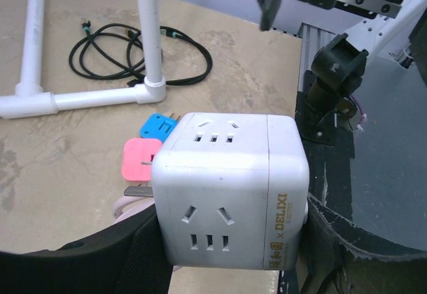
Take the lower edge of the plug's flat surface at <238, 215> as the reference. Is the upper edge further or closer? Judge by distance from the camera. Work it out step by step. Normal (right, down, forward): [-0.15, 0.45, -0.88]
Result: closer
